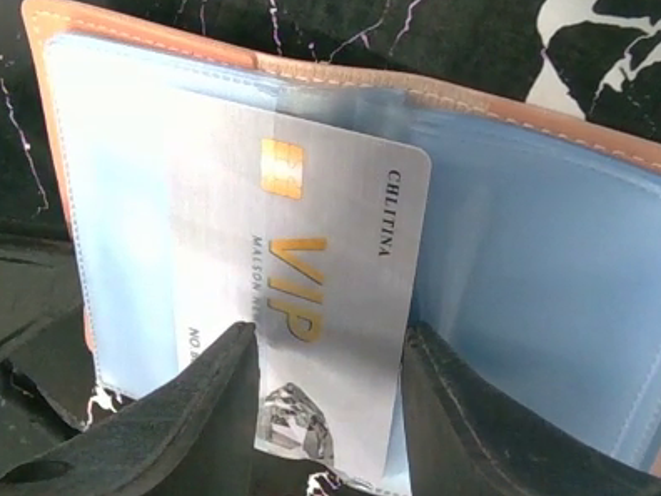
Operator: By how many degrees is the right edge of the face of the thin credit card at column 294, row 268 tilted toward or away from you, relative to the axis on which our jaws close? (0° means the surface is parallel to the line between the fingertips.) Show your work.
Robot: Normal (right, down, forward): x=-0.38, y=0.44, z=-0.81
Line between the fingertips: x=1.00, y=-0.01, z=0.00
Result: toward by 23°
